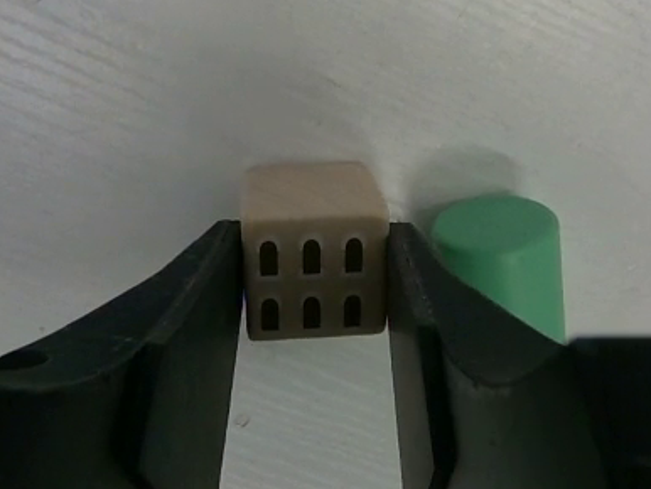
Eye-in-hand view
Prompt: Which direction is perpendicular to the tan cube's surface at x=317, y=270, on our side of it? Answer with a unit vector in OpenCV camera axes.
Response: [0.09, 0.41, -0.91]

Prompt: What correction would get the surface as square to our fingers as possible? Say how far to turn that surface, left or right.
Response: Turn it left by 7 degrees

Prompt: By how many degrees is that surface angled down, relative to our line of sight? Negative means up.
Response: 27

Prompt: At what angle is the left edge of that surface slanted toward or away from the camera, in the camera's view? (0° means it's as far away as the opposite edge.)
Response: Toward the camera by 5 degrees

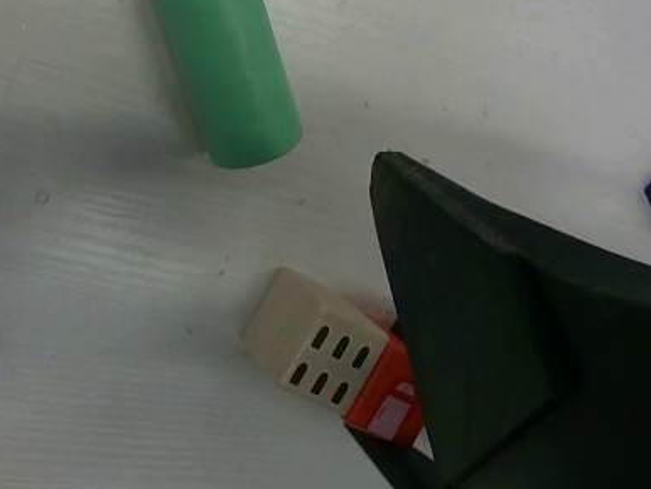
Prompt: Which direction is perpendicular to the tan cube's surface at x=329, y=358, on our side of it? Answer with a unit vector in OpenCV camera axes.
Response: [0.46, 0.33, -0.82]

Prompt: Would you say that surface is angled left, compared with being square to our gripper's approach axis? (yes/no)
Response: No

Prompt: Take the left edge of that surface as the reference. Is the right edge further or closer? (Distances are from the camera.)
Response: Further

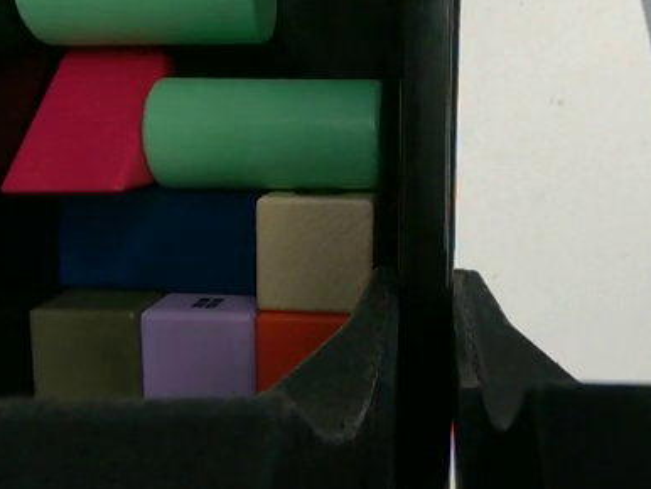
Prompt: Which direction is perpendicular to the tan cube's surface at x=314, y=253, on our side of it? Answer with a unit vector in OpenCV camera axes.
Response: [-0.17, 0.09, -0.98]

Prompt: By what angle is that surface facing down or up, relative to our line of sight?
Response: Down by 6 degrees

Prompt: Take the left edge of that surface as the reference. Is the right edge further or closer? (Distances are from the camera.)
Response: Closer

